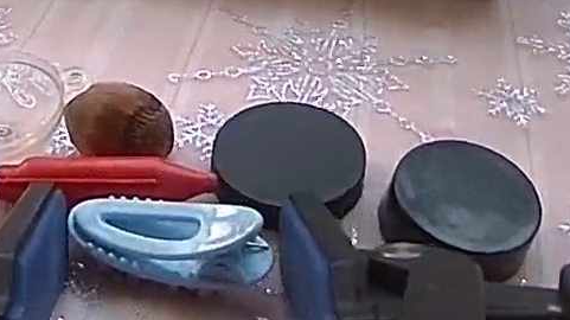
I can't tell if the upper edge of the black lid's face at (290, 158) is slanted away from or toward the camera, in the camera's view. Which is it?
Away
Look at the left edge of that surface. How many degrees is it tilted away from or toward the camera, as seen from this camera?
Toward by 7°
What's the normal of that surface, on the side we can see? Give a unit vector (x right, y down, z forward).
(0.08, -0.74, -0.67)
